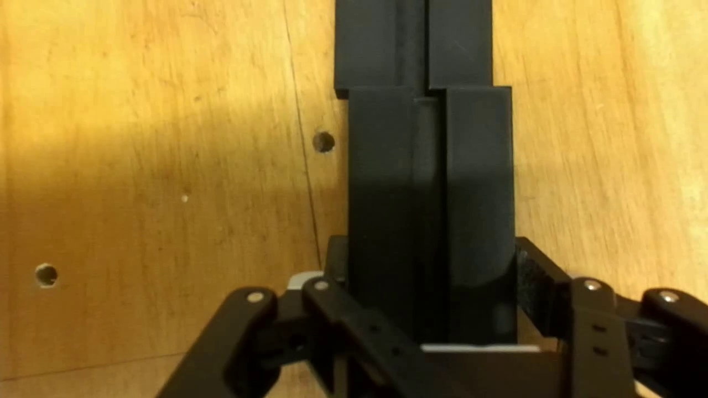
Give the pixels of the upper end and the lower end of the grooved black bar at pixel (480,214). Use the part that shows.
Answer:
(479,86) and (481,344)
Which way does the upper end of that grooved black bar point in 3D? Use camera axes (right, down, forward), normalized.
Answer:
(0.00, -1.00, 0.04)
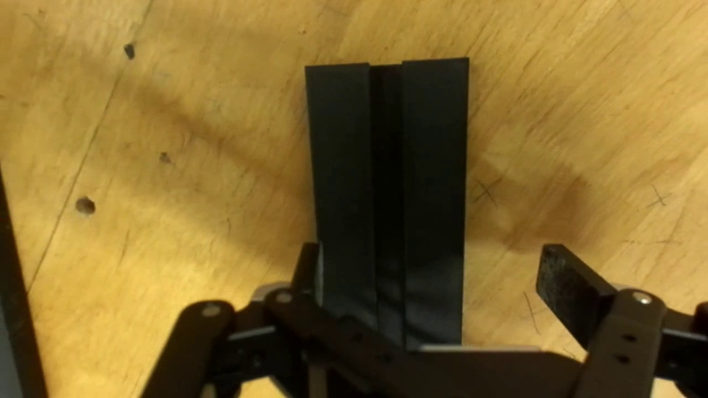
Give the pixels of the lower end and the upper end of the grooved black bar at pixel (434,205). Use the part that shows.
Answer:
(432,350) and (435,60)
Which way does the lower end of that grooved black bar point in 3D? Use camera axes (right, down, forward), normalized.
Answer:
(0.04, 0.96, 0.26)
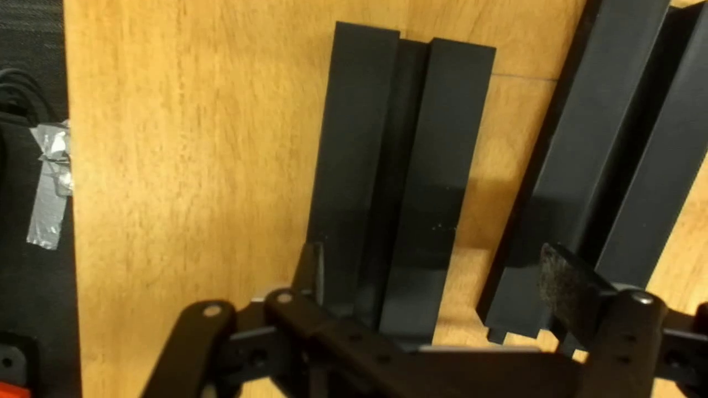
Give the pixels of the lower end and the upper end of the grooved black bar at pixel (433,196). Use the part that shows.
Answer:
(399,343) and (468,43)
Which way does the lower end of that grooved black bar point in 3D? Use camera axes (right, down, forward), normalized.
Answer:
(-0.18, 0.96, 0.21)
